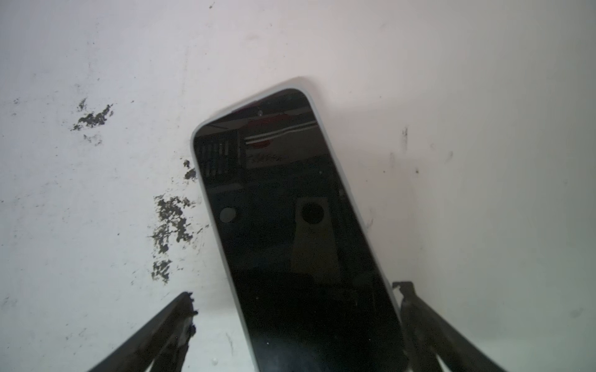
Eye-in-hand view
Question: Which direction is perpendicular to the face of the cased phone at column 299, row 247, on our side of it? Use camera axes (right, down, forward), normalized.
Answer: x=-0.12, y=-0.15, z=-0.98

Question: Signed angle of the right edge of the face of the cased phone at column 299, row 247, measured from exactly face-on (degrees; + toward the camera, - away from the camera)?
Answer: 7

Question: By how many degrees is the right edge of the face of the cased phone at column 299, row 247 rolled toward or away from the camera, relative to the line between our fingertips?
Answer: Toward by 8°

